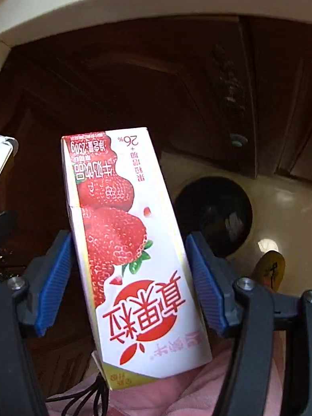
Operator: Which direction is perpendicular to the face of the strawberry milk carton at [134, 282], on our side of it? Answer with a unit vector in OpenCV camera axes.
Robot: x=0.17, y=-0.36, z=-0.91
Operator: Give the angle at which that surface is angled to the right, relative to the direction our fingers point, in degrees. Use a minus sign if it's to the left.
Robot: 6
